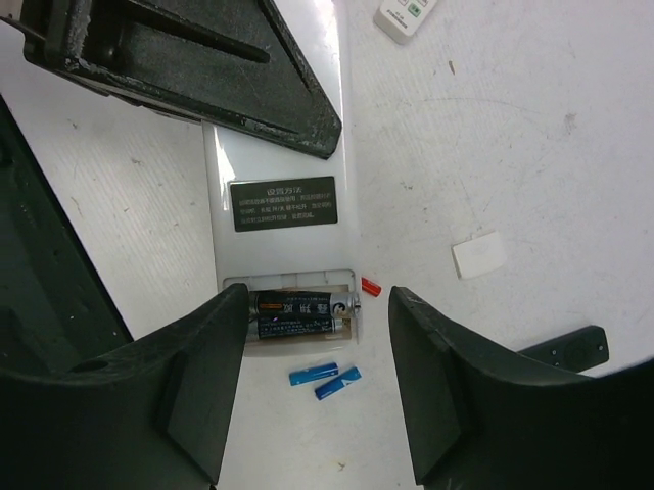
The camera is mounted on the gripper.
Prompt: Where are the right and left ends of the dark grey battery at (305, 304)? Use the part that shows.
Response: (360, 307) and (250, 301)

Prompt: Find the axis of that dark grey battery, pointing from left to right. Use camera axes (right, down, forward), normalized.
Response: x=0.99, y=0.07, z=0.12

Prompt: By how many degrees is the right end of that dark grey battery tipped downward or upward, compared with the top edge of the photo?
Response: 3 degrees down

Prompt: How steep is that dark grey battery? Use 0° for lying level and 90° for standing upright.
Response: 3 degrees

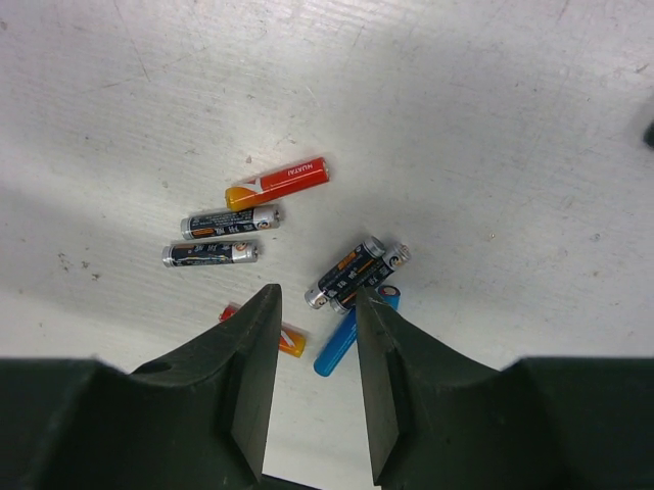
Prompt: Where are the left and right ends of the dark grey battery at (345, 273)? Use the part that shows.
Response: (308, 304) and (381, 241)

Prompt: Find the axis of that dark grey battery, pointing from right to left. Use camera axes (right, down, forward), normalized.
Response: x=-0.66, y=0.62, z=0.43

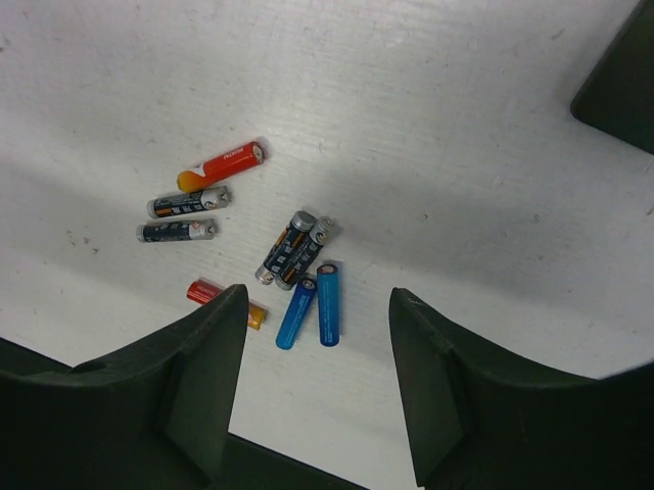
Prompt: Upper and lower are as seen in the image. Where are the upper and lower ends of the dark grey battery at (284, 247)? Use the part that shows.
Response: (308, 212) and (260, 282)

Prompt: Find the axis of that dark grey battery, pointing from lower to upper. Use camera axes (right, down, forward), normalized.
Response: x=0.53, y=-0.69, z=-0.49

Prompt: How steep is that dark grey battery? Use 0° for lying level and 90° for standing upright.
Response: 1 degree

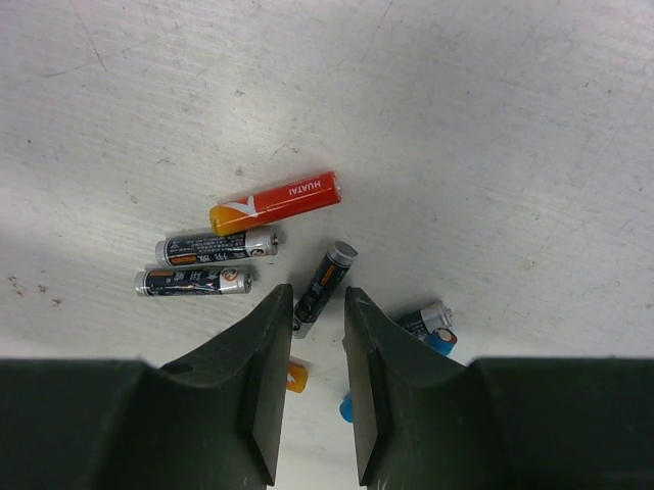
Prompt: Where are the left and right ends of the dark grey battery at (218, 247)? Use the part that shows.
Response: (155, 255) and (278, 241)

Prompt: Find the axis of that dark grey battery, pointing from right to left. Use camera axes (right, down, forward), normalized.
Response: x=-0.98, y=0.11, z=0.15

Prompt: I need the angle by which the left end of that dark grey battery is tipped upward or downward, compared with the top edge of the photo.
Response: 7 degrees down

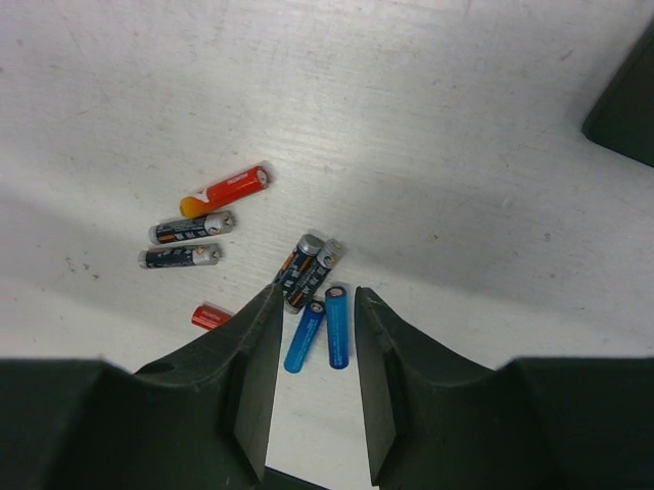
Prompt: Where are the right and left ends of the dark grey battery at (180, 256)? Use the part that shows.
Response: (219, 253) and (139, 260)

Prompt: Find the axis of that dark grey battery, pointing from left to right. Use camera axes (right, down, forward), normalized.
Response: x=0.95, y=-0.09, z=-0.30

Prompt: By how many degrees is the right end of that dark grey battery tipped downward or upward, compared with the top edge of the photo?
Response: 5 degrees up

